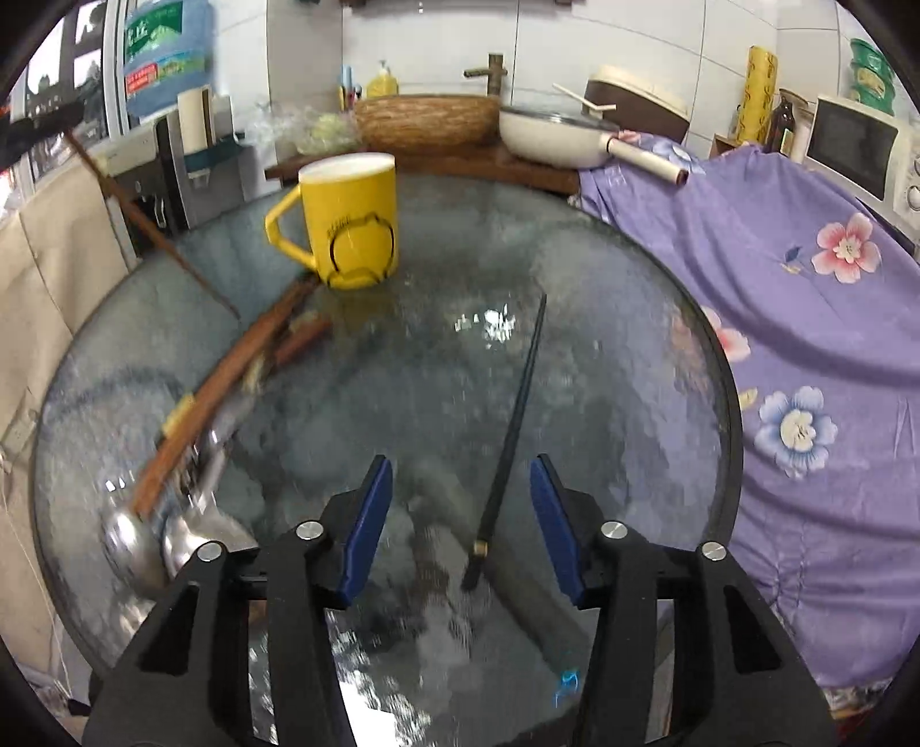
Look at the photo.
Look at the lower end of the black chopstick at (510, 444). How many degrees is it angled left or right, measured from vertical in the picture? 15 degrees left
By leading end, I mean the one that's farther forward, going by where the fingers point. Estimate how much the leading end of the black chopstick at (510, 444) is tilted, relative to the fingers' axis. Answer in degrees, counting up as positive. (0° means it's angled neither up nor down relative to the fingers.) 31
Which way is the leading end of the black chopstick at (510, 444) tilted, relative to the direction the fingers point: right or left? Right
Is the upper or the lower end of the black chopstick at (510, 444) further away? Upper
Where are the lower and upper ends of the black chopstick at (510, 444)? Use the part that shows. (466, 591) and (545, 293)
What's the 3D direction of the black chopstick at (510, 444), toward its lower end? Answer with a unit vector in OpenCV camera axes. (-0.29, 0.69, -0.66)
